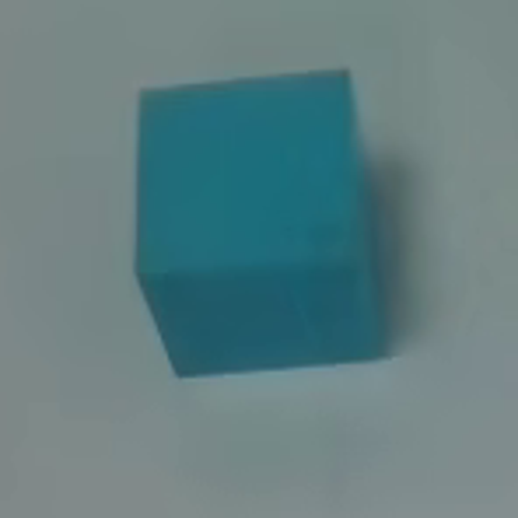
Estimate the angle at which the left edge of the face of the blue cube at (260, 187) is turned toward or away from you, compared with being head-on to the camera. 10° away
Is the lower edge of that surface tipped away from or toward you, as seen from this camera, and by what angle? 33° toward
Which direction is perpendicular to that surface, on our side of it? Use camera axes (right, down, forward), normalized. x=-0.14, y=-0.52, z=-0.84
